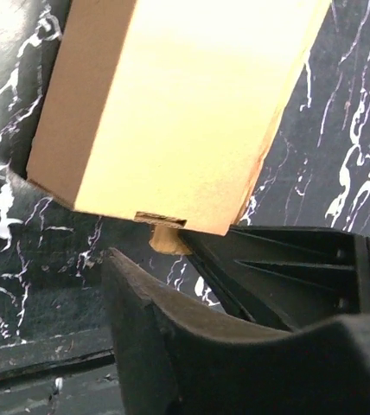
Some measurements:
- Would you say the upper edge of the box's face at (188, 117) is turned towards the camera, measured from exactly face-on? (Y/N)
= Y
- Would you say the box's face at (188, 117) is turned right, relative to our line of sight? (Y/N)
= Y
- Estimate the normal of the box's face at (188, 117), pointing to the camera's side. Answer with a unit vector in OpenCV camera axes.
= (0.64, 0.35, -0.68)
